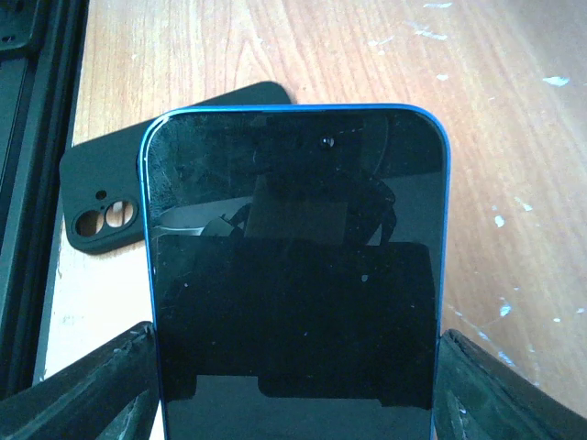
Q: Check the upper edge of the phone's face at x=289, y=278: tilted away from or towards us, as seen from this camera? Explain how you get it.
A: Normal (right, down, forward): x=-0.01, y=0.13, z=-0.99
Result: Towards us
